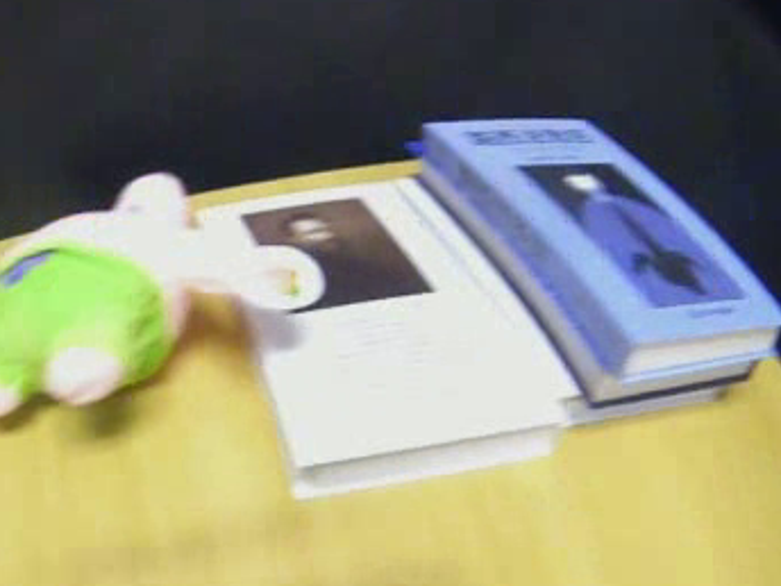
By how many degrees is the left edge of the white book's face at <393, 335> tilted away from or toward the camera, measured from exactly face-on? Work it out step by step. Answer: Normal (right, down, forward): (0.04, -0.77, -0.64)
Result: 5 degrees toward
